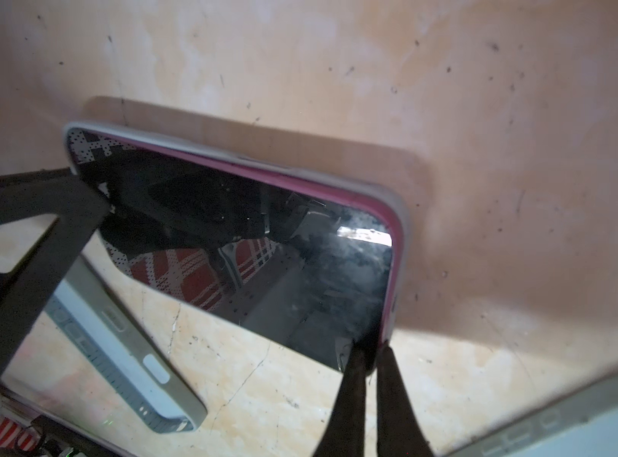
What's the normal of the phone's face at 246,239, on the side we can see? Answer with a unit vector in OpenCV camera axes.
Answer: (-0.49, 0.41, -0.77)
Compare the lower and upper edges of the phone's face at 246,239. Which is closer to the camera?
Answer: The upper edge
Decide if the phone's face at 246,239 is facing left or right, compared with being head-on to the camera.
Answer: Left
